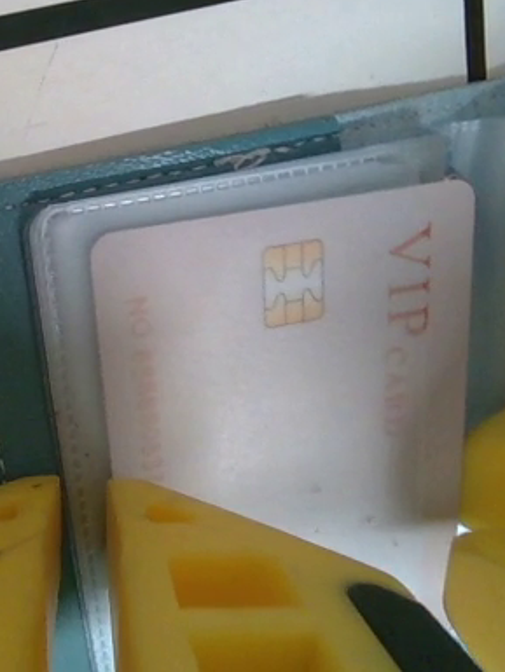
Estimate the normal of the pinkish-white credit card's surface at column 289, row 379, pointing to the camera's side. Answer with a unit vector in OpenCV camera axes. x=0.44, y=0.31, z=-0.84
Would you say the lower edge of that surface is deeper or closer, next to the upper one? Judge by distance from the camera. Deeper.
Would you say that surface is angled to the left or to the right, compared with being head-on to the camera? To the right.
